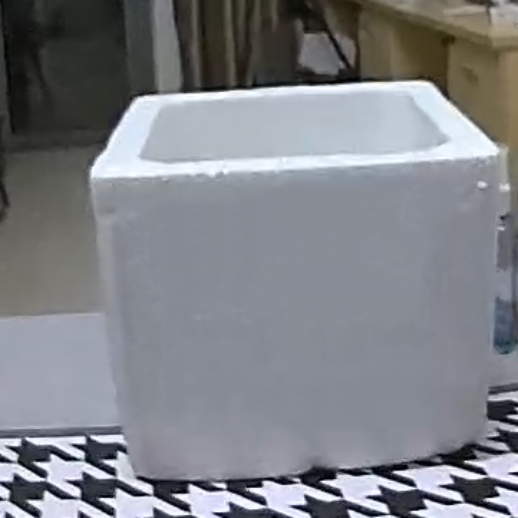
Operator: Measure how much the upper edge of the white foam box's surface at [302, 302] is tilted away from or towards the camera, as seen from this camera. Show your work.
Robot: Normal (right, down, forward): [0.02, 0.40, -0.92]
Result: towards by 26 deg
